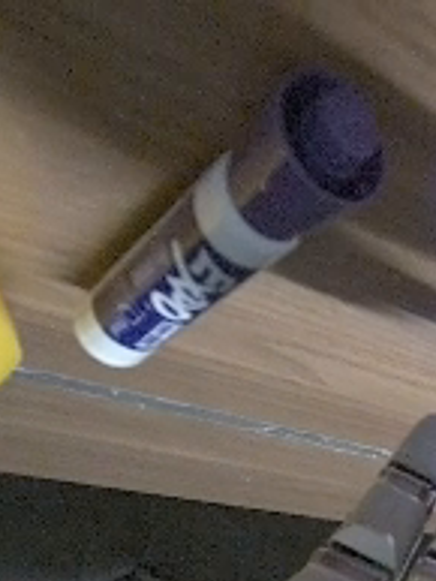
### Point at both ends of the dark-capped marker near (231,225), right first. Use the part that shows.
(370,101) and (87,353)

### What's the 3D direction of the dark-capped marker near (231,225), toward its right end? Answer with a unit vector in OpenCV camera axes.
(0.42, -0.33, -0.84)

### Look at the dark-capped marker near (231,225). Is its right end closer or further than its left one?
Closer

